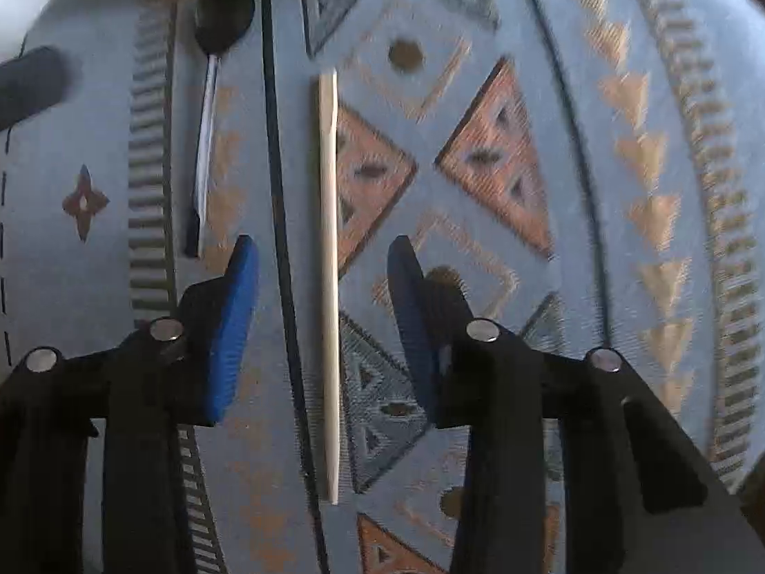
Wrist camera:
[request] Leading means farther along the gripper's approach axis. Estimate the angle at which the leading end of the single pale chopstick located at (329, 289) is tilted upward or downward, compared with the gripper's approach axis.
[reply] 60° upward
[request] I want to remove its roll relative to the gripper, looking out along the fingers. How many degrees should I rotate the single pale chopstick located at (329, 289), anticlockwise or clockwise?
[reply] Turn it 1° clockwise
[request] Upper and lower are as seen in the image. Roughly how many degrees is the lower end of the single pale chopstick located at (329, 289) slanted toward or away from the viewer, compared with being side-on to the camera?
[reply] 5° away from the viewer
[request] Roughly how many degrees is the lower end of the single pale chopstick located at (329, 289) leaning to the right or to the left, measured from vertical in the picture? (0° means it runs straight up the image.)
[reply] 1° to the right
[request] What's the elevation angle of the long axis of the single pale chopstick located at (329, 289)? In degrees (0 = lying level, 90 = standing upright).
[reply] 0°
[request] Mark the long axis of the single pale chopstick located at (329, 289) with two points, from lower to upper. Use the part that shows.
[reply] (333, 503) and (325, 70)
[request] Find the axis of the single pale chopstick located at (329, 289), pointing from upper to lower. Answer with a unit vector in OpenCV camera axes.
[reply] [0.03, 1.00, 0.07]
